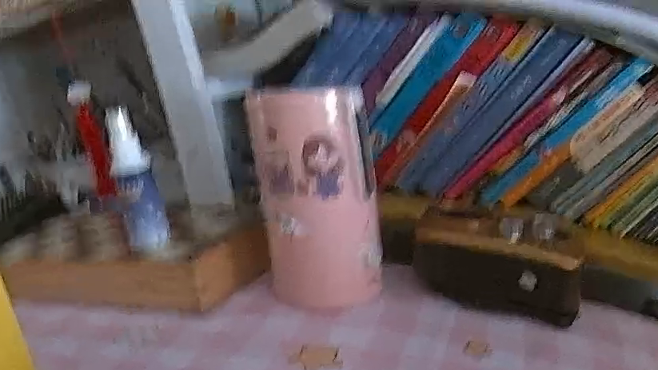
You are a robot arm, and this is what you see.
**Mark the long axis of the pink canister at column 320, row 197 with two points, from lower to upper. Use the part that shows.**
column 329, row 309 and column 306, row 86

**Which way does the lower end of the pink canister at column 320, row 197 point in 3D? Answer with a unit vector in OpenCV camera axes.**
x=0.05, y=0.98, z=0.19

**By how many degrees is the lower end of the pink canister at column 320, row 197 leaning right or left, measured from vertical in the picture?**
6 degrees right

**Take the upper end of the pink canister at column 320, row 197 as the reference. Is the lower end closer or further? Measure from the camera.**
Further

